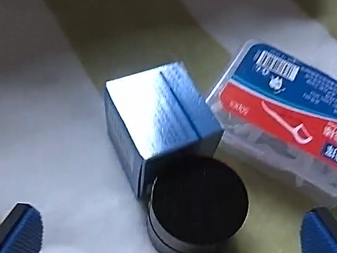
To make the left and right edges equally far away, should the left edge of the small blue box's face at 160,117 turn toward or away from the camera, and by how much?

turn it 3 deg away from the camera

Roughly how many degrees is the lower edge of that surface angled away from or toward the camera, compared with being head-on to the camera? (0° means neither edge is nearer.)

32 deg toward

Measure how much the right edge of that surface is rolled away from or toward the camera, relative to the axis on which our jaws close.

4 deg away

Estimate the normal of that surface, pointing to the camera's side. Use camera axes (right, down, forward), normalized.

x=0.07, y=-0.51, z=-0.86

